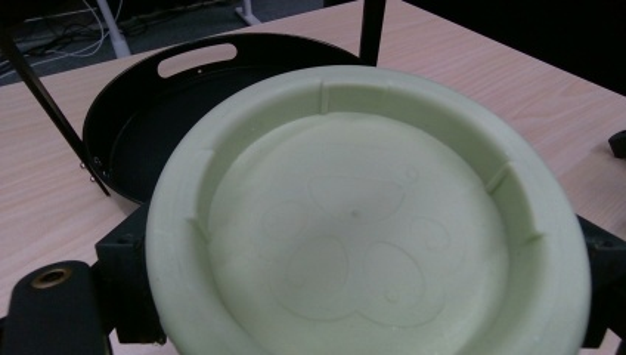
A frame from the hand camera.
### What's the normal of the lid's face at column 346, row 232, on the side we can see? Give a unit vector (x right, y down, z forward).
[0.03, -0.54, -0.84]

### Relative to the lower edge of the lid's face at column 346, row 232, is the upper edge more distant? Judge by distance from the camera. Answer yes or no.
yes

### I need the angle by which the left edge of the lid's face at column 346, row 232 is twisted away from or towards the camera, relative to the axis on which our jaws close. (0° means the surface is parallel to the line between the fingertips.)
2° towards the camera

